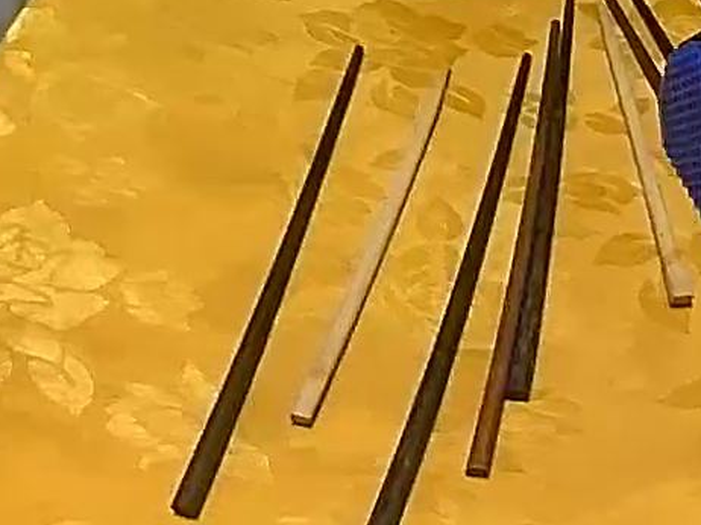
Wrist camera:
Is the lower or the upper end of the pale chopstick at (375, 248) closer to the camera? The lower end
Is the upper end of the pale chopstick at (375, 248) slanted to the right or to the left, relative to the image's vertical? To the right
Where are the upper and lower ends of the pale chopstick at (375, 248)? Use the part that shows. (446, 67) and (298, 425)
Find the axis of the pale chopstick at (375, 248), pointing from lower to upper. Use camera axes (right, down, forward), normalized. (0.30, -0.72, 0.62)
